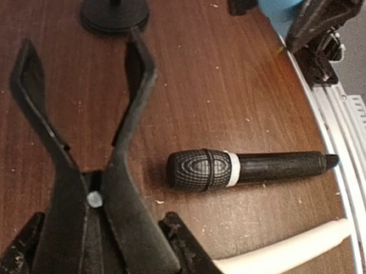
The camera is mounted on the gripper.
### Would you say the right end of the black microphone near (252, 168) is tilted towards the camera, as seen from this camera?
Nope

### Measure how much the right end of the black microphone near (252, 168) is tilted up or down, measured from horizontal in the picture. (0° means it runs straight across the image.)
Up by 3 degrees

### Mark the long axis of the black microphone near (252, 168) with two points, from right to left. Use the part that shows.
(338, 161) and (166, 170)

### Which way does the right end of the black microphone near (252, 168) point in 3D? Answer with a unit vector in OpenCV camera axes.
[0.94, 0.04, 0.34]

